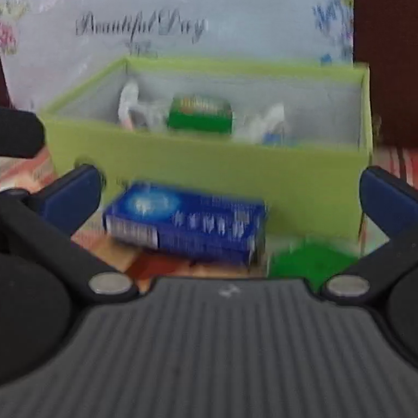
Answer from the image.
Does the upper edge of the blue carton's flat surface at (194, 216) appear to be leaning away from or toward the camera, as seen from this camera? Away.
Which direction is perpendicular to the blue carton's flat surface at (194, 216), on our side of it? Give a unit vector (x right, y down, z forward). (-0.01, -0.83, -0.55)
